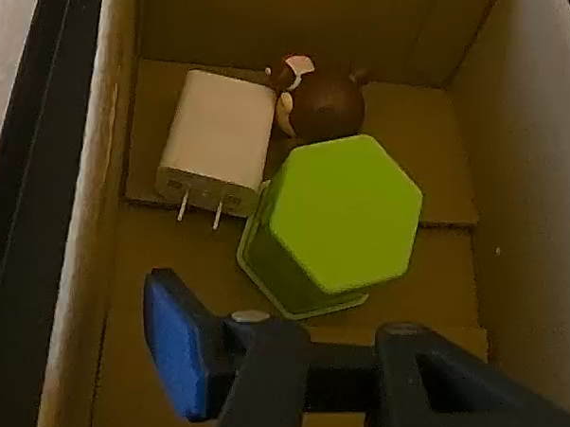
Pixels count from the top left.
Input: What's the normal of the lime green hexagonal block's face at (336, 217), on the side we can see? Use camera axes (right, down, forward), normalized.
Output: (0.22, -0.27, -0.94)
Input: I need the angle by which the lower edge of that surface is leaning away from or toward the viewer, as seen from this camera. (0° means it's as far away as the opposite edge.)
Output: 16° toward.
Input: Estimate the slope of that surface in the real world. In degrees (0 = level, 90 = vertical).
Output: 14°.
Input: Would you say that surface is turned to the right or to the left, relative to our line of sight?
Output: Right.
